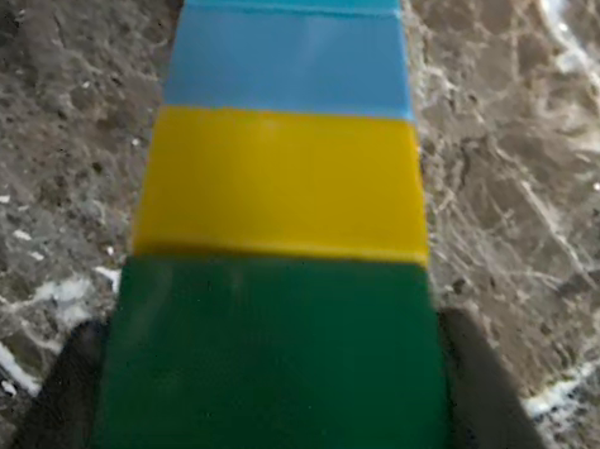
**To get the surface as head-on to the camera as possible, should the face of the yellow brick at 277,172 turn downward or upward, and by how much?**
Turn it 40 degrees down

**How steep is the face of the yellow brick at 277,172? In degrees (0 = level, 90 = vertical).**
86 degrees

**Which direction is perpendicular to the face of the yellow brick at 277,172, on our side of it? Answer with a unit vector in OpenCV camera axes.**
[0.02, -0.60, -0.80]

